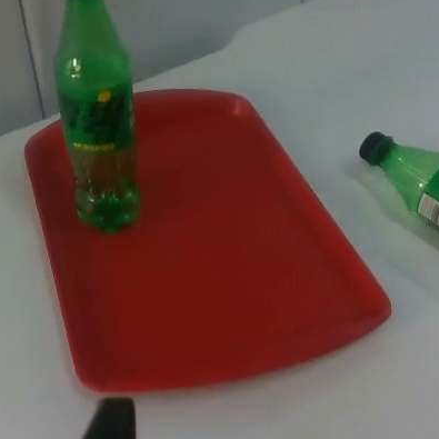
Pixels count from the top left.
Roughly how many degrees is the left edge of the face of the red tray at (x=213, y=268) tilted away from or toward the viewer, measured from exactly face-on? Toward the viewer by 2°
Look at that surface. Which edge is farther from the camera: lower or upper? The upper edge
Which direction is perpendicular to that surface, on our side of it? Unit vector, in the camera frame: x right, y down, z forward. [0.02, -0.75, -0.67]
